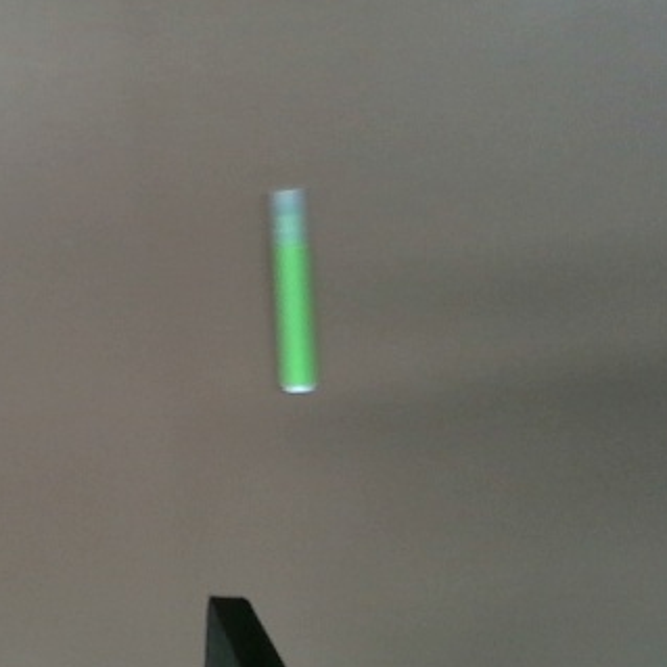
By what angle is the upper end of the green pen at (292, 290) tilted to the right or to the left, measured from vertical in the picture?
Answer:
to the left by 3°
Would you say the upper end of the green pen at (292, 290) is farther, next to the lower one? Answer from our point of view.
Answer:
no
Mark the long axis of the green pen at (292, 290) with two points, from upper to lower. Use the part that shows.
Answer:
(286, 189) and (298, 392)
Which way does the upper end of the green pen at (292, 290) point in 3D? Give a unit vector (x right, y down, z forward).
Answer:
x=-0.04, y=-0.96, z=-0.27
